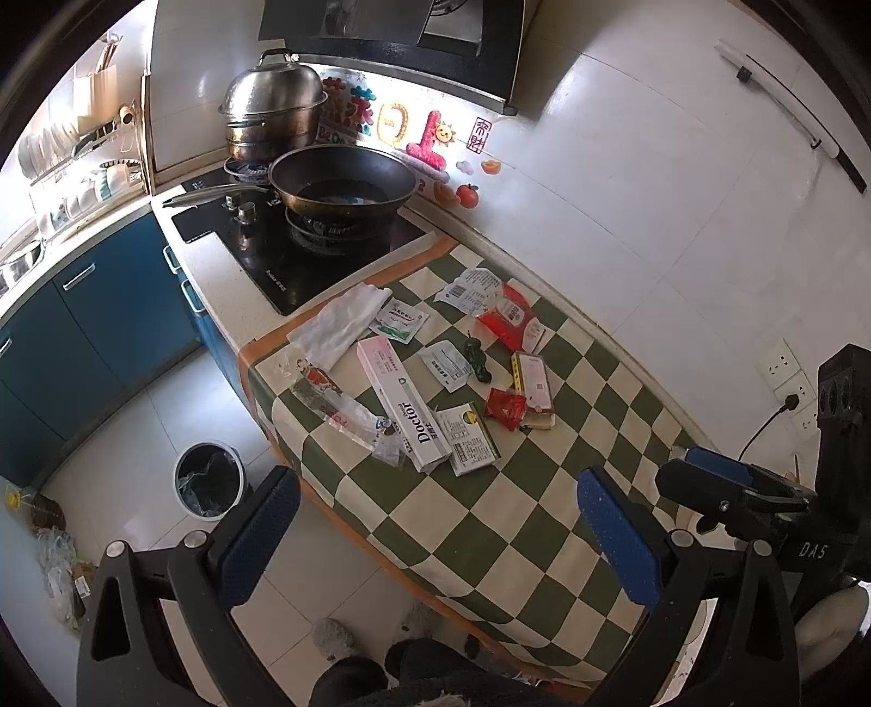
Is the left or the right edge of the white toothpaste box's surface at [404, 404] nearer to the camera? Left.
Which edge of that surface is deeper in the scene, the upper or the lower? Upper.
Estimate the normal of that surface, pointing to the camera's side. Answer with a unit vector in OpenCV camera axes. [0.24, -0.57, -0.78]
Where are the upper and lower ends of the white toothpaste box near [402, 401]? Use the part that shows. [367, 337] and [439, 465]
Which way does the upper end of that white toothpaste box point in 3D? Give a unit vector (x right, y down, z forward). [-0.49, -0.77, 0.41]
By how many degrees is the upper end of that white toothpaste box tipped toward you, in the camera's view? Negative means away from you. -21
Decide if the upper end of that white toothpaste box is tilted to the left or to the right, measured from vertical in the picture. Left.
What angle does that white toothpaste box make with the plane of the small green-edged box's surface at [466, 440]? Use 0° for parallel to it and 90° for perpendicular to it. 2 degrees.
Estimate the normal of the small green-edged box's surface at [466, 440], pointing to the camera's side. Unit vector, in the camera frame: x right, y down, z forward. [0.23, -0.60, -0.77]
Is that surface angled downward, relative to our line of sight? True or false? False.
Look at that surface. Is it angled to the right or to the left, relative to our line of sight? Right.
